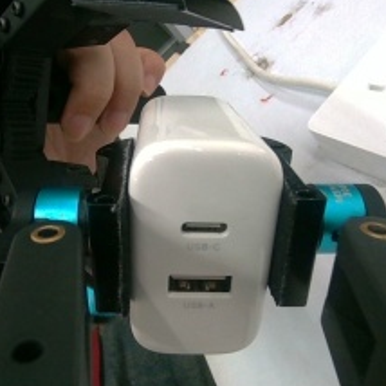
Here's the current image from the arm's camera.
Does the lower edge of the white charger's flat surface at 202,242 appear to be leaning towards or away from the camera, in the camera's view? Away.
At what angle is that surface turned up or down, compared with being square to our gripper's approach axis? Down by 3 degrees.
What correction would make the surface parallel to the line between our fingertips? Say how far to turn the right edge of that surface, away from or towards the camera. Turn it away from the camera by 1 degree.
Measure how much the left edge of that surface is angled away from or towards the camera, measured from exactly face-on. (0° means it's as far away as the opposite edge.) Towards by 6 degrees.
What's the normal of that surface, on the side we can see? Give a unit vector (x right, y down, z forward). x=0.07, y=0.36, z=-0.93
